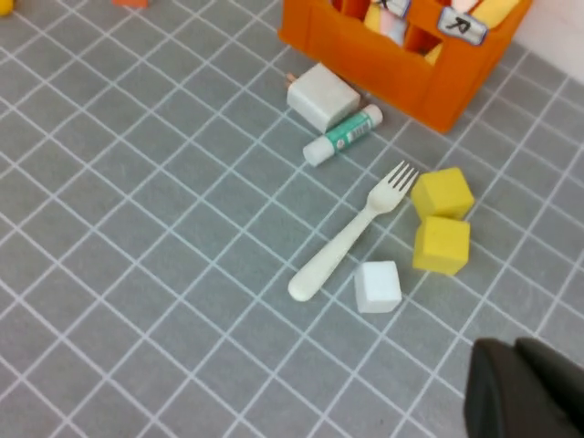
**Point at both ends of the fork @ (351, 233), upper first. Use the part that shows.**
(412, 166) and (293, 298)

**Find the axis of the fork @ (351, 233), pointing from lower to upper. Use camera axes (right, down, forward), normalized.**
[0.64, -0.65, 0.42]

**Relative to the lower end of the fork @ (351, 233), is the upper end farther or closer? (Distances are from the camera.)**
Farther

